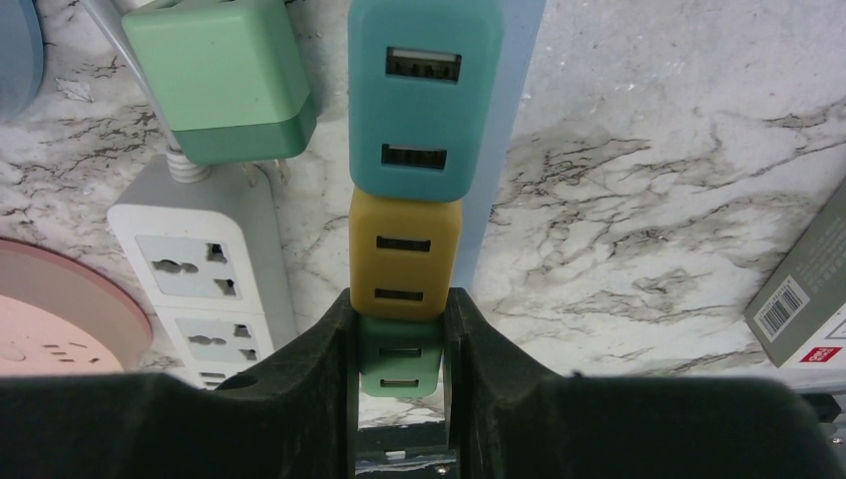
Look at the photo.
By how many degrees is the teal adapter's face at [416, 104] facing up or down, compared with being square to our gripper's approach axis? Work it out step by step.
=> Normal (right, down, forward): (-0.01, 0.68, -0.74)
Fingers: (-0.01, -0.76, 0.65)
Result: 7 degrees up
